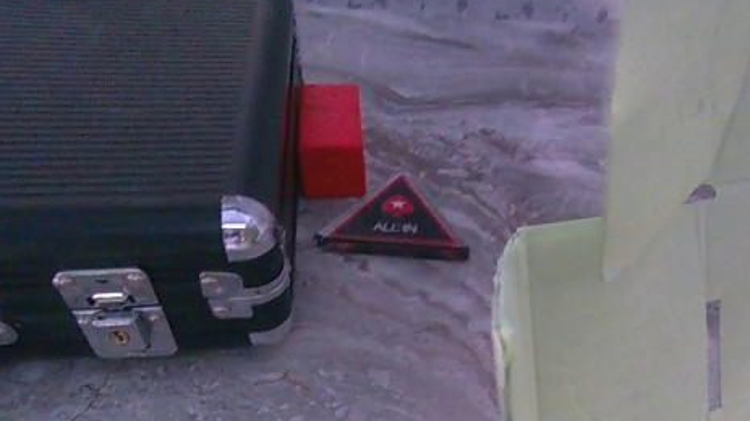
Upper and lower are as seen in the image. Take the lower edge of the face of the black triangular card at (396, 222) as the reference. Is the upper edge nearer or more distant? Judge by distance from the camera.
more distant
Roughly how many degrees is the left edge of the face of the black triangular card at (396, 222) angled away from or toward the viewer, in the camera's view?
0°
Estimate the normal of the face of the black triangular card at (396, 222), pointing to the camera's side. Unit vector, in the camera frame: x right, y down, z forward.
x=-0.03, y=-0.79, z=-0.61
